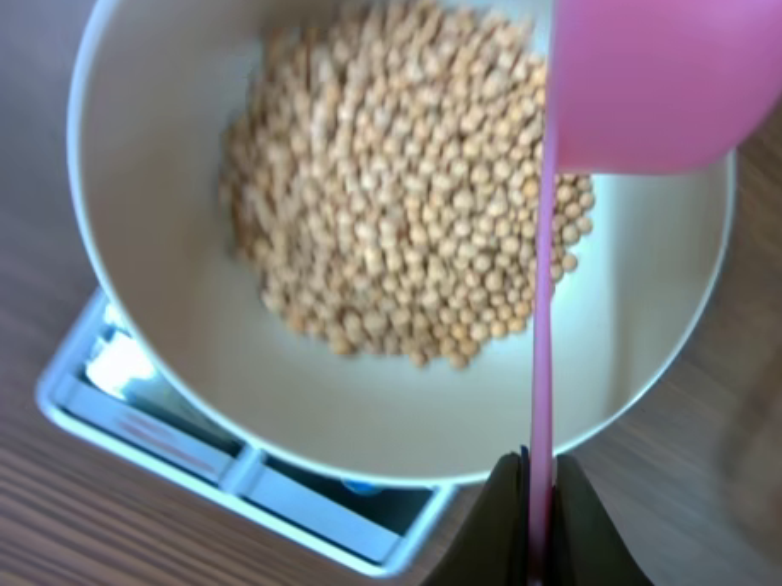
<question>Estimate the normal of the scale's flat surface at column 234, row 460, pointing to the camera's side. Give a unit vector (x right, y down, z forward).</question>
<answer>[-0.09, 0.14, -0.99]</answer>
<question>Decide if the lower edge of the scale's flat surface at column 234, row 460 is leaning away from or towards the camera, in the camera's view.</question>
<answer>Away</answer>
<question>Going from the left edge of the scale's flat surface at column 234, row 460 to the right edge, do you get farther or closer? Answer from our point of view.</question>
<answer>Closer</answer>
